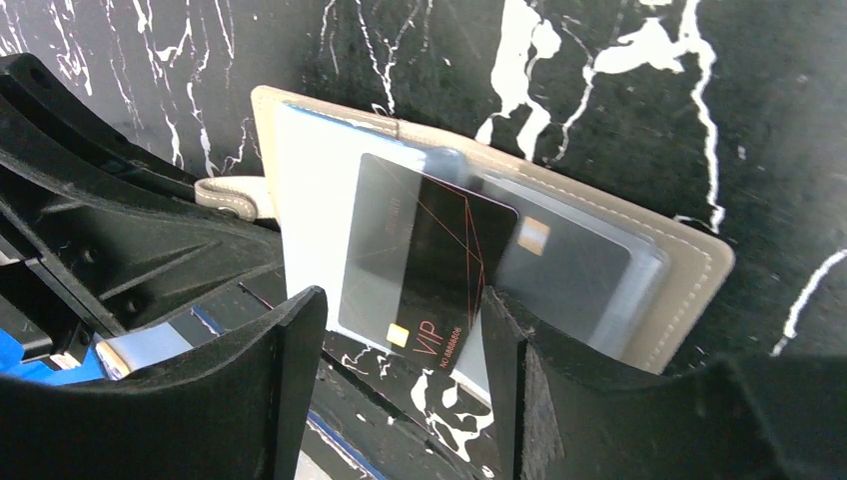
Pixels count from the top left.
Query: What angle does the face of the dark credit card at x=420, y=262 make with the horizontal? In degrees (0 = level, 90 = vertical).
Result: 11°.
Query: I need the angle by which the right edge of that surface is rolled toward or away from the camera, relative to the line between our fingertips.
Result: 26° toward the camera.
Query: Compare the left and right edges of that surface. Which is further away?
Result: The left edge.
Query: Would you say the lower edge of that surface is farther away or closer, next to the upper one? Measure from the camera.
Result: Farther away.
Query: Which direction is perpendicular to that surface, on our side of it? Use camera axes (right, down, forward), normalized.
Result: [-0.42, 0.47, -0.78]
